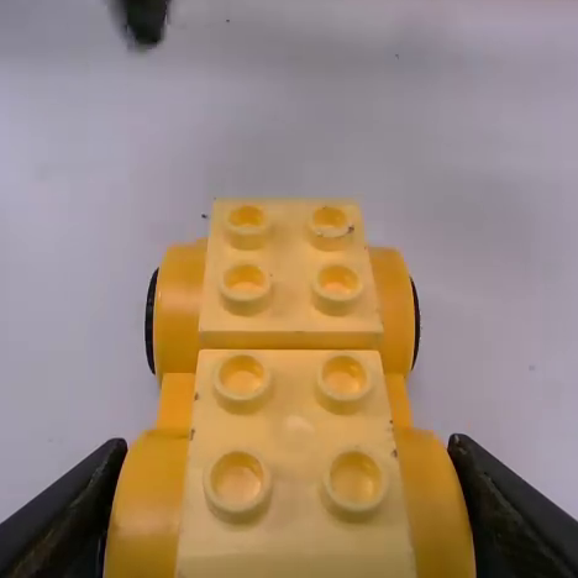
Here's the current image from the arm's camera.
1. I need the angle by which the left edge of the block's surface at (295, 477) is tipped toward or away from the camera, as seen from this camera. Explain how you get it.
Normal (right, down, forward): x=0.00, y=-0.63, z=-0.78
Result: toward the camera by 1°
